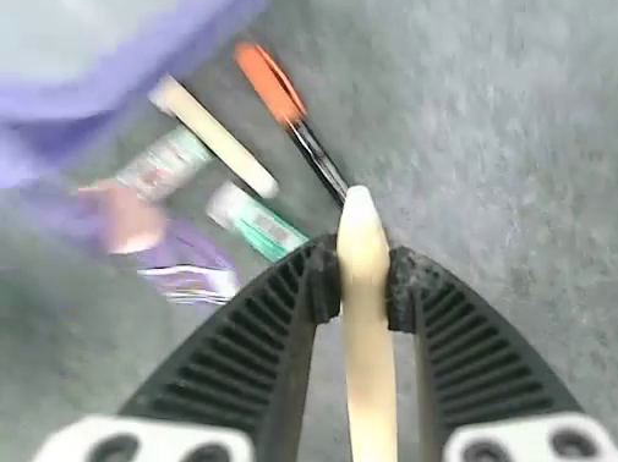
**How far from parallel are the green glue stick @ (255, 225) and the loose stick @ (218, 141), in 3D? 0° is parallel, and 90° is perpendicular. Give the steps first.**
Ends: left (212, 195); right (298, 253)
Axis, right to left (right, down, forward): (-0.82, -0.57, 0.06)
Other ends: right (275, 194); left (158, 83)
Other axis, left to right: (0.72, 0.69, 0.07)
Result: 12°

